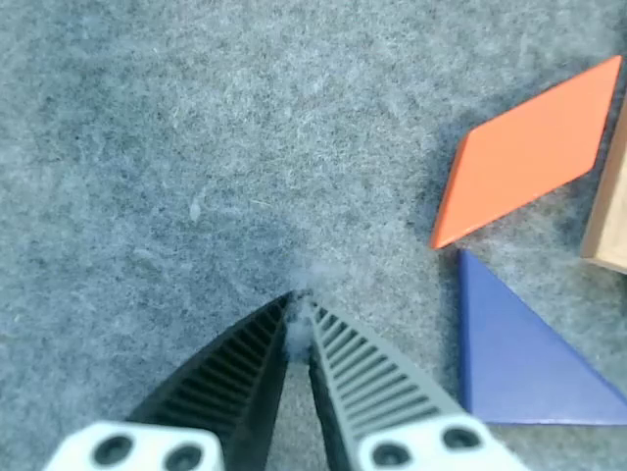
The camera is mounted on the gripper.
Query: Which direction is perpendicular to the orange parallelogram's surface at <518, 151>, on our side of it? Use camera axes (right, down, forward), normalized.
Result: [-0.02, -0.05, -1.00]
